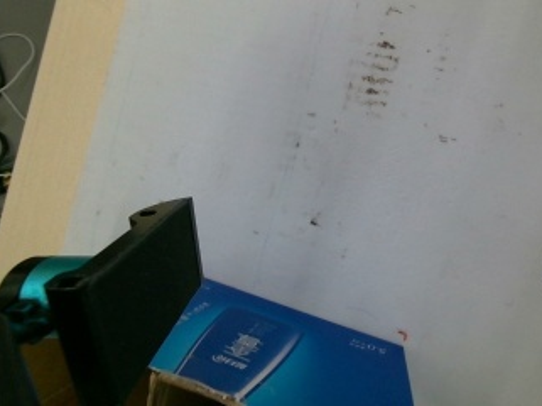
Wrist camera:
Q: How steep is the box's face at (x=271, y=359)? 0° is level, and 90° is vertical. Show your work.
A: Normal (right, down, forward): x=0.30, y=-0.95, z=-0.10
Up: x=-0.26, y=0.01, z=-0.96
Result: 90 degrees
